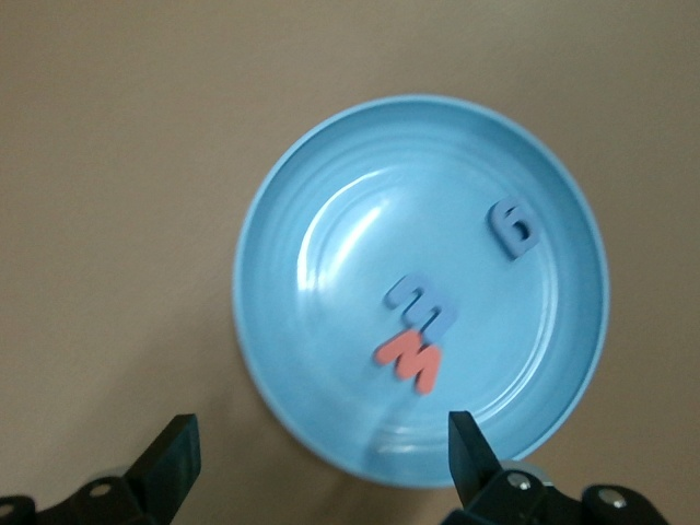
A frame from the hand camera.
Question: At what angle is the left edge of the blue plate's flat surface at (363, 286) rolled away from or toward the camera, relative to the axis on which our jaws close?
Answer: Toward by 9°

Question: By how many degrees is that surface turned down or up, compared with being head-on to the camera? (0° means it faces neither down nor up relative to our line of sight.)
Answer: Up by 4°

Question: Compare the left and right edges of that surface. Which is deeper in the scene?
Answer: Right

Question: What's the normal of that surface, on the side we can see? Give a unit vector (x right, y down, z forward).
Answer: (0.15, -0.12, -0.98)

